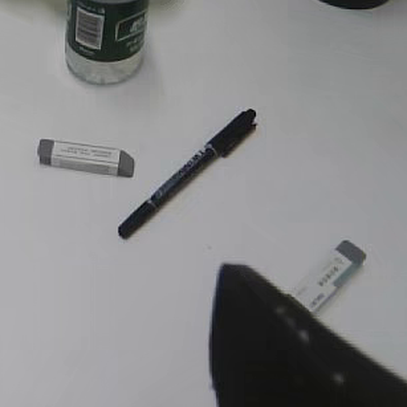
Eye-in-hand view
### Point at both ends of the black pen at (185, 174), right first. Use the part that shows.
(256, 113) and (118, 233)

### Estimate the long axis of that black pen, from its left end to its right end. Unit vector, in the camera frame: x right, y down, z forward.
[0.61, -0.59, 0.53]

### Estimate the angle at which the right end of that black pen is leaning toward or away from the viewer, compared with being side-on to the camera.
33 deg away.

